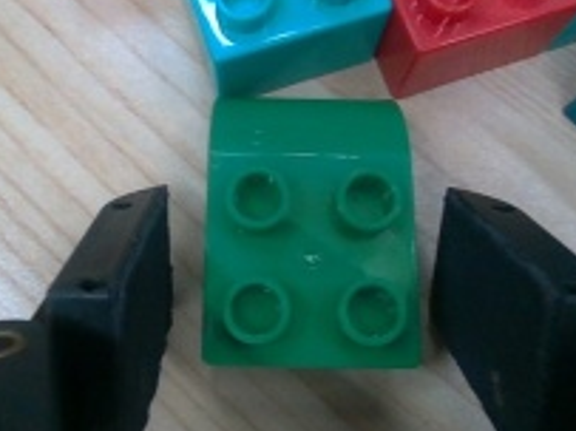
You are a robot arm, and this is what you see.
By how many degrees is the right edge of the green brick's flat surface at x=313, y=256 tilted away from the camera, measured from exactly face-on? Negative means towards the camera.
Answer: 4
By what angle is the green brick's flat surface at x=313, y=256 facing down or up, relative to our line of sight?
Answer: up by 6°
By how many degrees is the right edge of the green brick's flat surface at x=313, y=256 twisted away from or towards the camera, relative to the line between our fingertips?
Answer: towards by 3°
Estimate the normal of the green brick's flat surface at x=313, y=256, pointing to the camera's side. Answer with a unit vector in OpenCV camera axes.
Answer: [0.03, -0.17, -0.99]
